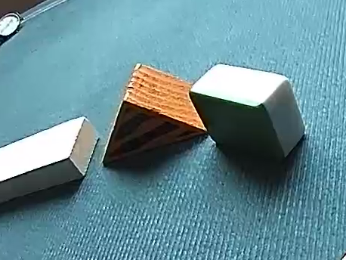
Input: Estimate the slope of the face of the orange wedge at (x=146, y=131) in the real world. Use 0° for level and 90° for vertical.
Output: 88 degrees
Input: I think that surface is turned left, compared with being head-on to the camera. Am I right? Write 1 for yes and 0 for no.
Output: 1
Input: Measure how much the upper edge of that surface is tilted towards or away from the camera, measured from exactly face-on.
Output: towards by 39 degrees
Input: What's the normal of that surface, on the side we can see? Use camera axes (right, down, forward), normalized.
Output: [-0.14, 0.62, -0.77]
